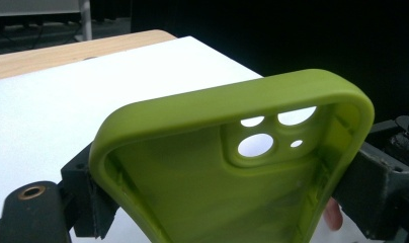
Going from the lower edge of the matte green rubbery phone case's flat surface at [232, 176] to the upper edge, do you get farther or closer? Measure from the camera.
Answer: closer
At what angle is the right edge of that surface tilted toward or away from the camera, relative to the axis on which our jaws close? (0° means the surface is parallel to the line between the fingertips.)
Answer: 8 degrees away
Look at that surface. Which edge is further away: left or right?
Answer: right
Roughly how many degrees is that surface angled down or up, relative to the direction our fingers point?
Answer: 17 degrees down
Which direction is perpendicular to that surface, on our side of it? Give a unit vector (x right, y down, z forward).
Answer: (0.14, 0.56, -0.82)
